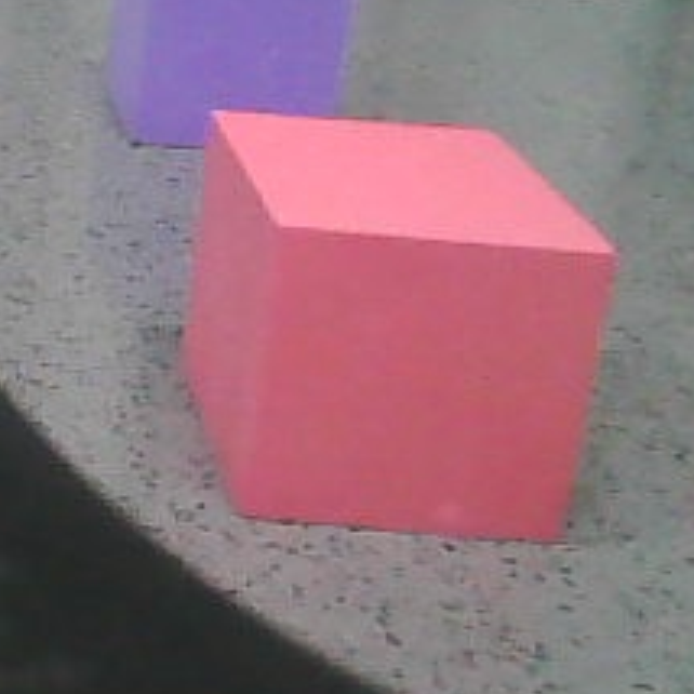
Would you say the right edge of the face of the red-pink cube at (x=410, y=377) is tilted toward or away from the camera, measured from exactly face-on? Away
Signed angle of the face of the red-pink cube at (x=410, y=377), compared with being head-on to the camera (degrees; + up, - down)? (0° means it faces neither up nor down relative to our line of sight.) -30
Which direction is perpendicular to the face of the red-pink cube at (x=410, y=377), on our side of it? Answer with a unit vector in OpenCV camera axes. x=0.21, y=0.47, z=-0.86
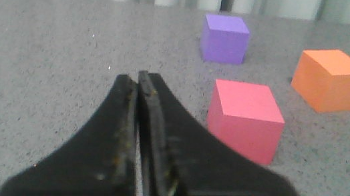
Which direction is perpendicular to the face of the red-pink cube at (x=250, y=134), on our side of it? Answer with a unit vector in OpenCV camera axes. x=-0.02, y=0.65, z=-0.76
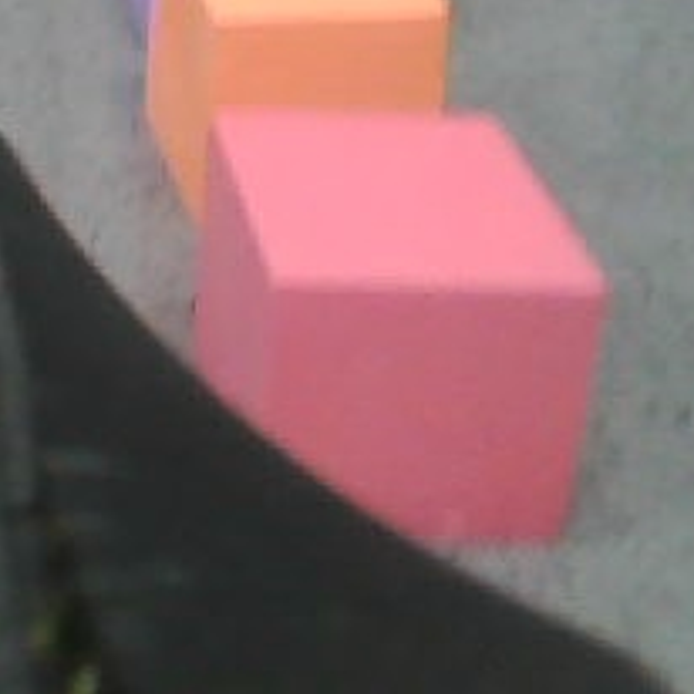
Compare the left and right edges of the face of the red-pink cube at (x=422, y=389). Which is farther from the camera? Right
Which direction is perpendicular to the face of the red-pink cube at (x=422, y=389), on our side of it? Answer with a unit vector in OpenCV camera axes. x=0.20, y=0.62, z=-0.76
